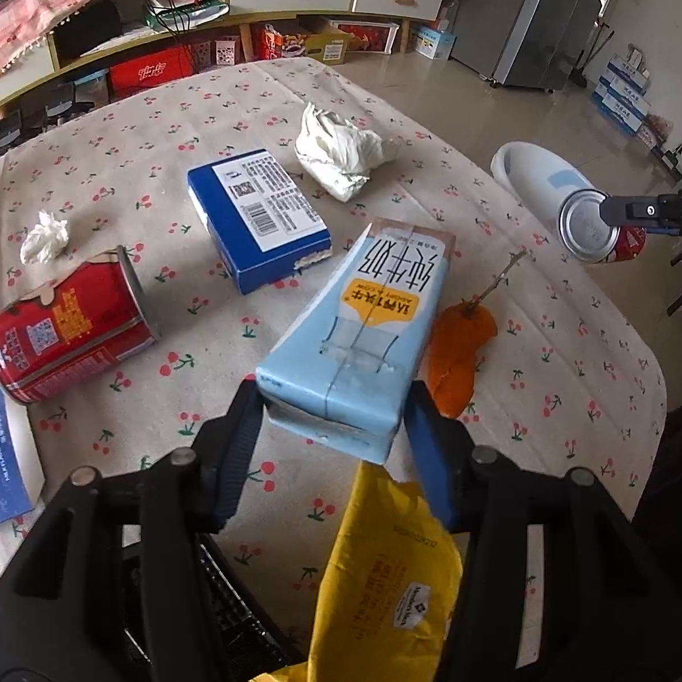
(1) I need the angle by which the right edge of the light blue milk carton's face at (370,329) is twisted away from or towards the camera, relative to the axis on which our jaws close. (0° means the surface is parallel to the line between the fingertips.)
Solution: towards the camera by 2 degrees
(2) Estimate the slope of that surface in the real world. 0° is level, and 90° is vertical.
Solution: 18 degrees
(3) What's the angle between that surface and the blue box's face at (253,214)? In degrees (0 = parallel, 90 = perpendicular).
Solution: 19 degrees
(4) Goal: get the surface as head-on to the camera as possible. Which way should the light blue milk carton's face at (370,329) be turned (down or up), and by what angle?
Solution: turn it down by 40 degrees
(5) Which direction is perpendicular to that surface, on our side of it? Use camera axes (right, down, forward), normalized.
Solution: (0.00, -0.62, -0.78)
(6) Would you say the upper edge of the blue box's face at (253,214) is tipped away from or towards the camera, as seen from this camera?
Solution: away from the camera
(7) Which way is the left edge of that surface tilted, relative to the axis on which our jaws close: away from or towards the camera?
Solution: towards the camera
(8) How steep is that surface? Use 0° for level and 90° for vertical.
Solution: 1 degree
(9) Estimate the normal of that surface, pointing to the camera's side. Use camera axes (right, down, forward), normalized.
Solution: (0.18, -0.38, -0.91)
